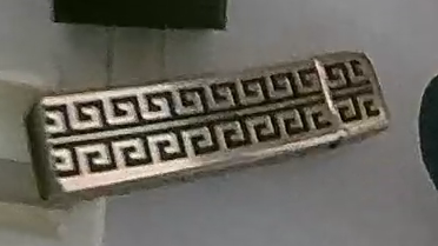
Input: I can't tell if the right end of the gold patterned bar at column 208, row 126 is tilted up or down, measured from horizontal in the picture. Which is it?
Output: up
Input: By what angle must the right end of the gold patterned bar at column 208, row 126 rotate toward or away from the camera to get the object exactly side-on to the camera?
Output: turn it 26 degrees toward the camera
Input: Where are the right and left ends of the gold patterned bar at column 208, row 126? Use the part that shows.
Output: column 382, row 88 and column 32, row 154
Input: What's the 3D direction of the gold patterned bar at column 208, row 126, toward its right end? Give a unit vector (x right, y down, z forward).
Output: [0.89, -0.17, 0.42]
